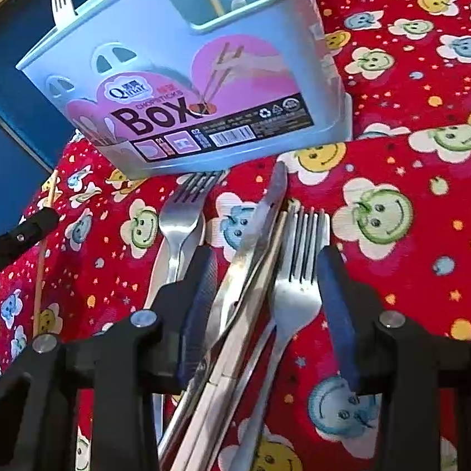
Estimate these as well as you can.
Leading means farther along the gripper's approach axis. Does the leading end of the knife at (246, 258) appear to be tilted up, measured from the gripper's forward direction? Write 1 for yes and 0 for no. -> 1
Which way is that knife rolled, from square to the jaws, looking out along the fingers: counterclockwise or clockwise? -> Clockwise
